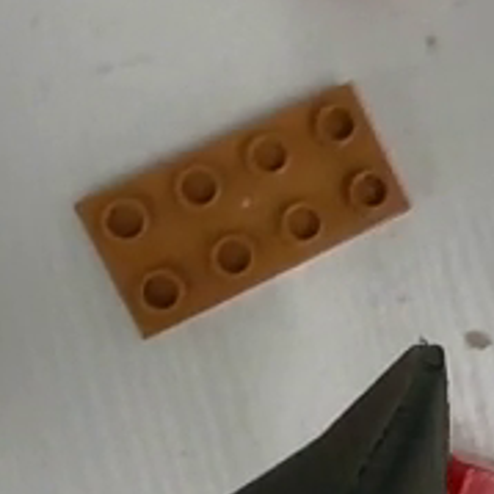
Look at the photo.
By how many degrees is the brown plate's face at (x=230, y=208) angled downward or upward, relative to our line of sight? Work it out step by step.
Normal (right, down, forward): [0.04, -0.09, -1.00]
Result: 7° upward

